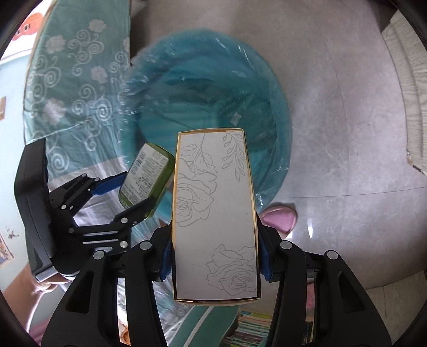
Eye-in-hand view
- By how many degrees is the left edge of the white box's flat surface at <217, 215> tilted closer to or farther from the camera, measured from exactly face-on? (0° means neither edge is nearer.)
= 7° farther.
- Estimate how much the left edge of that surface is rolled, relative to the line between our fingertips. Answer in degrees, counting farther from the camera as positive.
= 8
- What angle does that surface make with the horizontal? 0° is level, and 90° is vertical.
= 47°.
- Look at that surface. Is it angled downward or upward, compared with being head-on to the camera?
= Up.
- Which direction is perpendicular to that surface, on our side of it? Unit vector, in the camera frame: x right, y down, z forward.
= x=-0.14, y=-0.40, z=-0.91
